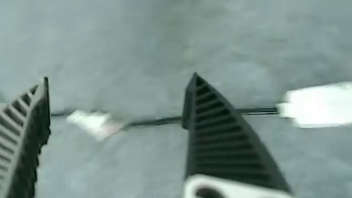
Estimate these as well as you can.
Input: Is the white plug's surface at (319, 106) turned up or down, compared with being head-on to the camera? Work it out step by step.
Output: Normal (right, down, forward): x=-0.02, y=-0.18, z=-0.98
Result: up
